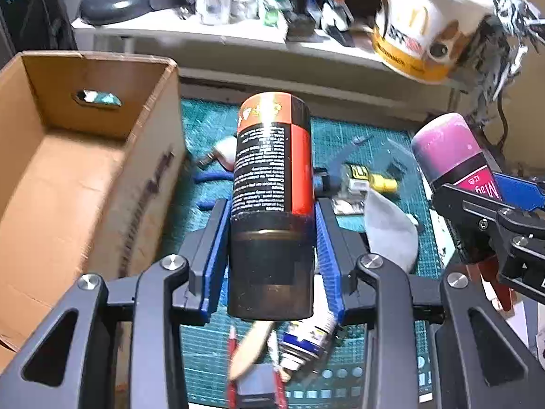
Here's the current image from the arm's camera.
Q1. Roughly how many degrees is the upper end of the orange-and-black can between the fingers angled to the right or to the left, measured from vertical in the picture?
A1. 0 deg

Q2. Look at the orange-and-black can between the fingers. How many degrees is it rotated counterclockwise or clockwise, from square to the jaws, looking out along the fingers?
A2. 0 deg

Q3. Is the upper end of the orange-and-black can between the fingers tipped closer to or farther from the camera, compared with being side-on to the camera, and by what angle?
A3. farther by 14 deg

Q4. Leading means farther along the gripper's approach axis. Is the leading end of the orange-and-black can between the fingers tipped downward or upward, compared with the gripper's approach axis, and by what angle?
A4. up by 49 deg

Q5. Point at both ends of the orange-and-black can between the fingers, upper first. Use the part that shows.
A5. [271, 92] and [271, 320]

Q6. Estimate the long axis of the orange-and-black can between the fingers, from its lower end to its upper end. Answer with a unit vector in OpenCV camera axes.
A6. x=0.00, y=-0.98, z=0.21

